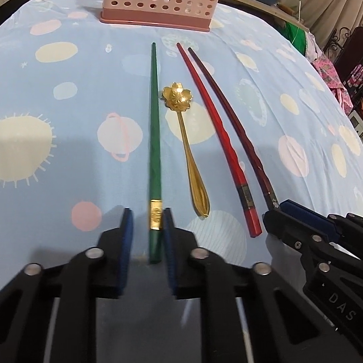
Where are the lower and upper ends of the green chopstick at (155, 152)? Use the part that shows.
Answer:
(155, 263) and (153, 42)
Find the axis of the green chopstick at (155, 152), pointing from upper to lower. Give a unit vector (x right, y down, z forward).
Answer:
x=0.06, y=0.91, z=-0.40
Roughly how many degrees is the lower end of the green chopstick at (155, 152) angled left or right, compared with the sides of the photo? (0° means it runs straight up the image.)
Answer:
0°.
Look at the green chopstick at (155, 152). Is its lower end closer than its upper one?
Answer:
Yes.
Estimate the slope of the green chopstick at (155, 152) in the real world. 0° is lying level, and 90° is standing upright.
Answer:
0°.
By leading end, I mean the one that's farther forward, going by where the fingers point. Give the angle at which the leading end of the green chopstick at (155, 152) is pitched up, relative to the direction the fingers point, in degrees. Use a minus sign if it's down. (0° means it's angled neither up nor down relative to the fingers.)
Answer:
45
